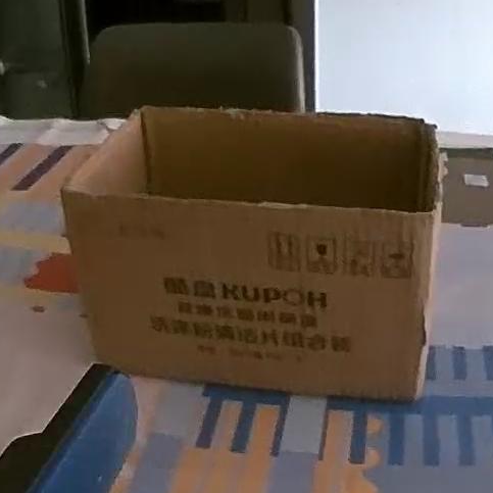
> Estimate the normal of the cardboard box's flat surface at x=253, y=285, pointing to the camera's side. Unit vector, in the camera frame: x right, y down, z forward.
[-0.24, 0.55, -0.80]
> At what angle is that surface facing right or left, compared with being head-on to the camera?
Left by 16°
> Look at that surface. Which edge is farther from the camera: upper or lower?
Lower
